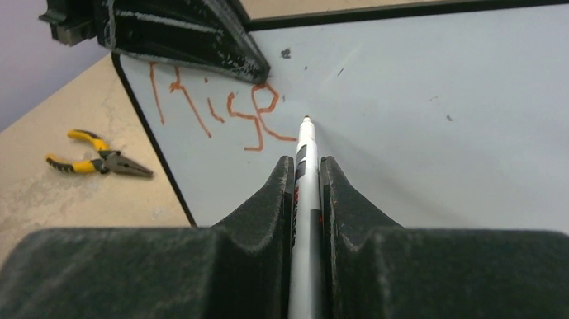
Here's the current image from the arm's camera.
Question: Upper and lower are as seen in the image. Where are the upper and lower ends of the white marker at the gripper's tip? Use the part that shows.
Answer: x=306, y=116 and x=306, y=318

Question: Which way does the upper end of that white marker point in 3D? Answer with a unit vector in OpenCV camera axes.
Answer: (0.06, -0.46, 0.89)

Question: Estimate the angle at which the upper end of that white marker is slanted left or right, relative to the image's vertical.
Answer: 0°

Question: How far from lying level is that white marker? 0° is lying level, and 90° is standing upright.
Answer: 29°

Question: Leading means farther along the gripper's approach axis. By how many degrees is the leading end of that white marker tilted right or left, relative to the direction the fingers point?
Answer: left by 1°

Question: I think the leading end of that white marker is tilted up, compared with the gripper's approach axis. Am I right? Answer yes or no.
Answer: no

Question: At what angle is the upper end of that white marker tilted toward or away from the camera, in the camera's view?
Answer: away from the camera by 60°

